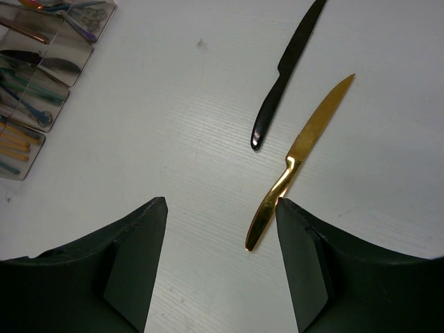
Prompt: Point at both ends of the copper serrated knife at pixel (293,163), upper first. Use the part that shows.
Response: (347,71) and (243,247)

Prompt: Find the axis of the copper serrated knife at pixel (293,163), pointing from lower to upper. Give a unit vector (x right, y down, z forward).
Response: x=0.52, y=-0.85, z=0.06

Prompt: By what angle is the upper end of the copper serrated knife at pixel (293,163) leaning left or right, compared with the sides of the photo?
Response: right by 31°

